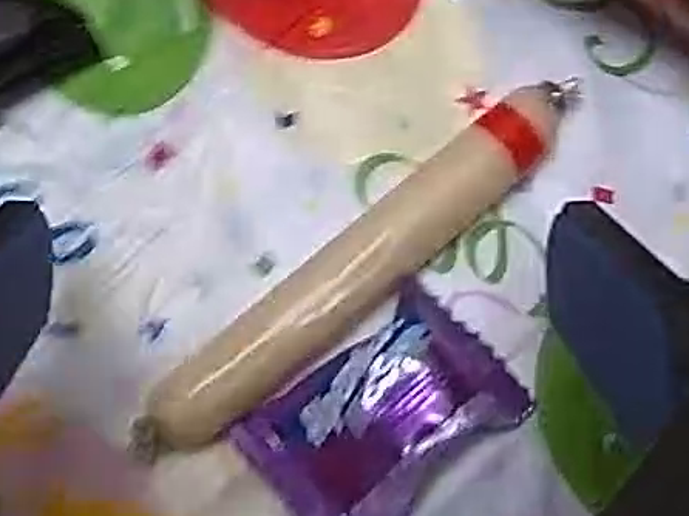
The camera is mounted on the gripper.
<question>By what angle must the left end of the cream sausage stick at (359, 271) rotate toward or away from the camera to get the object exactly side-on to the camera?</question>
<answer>turn it 5° away from the camera</answer>
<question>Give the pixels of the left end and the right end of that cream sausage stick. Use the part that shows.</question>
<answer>(136, 452) and (574, 80)</answer>
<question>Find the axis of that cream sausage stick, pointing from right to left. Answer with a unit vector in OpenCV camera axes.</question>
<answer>(-0.76, 0.65, -0.08)</answer>
